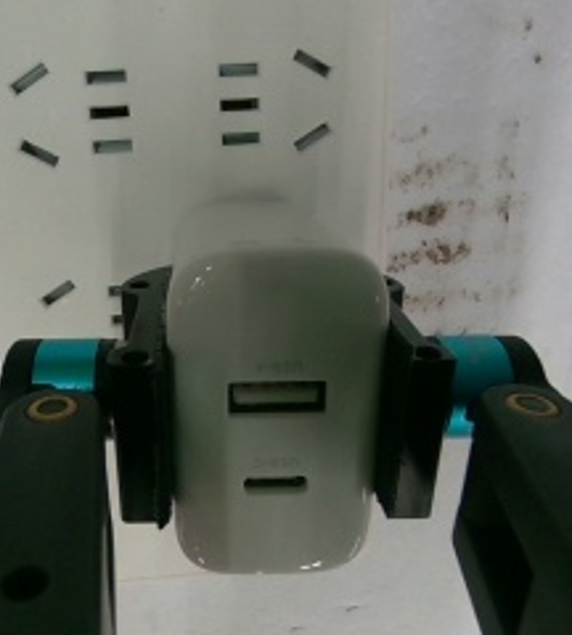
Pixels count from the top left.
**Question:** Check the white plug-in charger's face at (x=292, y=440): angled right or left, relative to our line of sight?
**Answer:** Right.

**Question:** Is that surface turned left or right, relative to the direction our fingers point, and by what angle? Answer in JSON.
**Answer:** {"direction": "right", "degrees": 3}

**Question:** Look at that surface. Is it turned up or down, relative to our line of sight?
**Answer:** Down.

